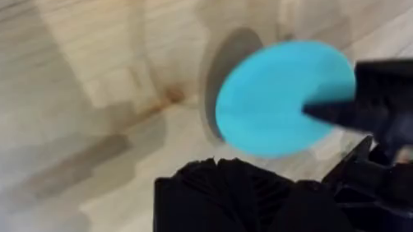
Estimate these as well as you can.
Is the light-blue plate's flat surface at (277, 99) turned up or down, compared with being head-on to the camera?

down

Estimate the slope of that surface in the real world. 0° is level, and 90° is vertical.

39 degrees

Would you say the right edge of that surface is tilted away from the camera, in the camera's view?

yes

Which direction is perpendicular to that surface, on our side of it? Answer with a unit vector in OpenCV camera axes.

[0.16, 0.56, -0.81]

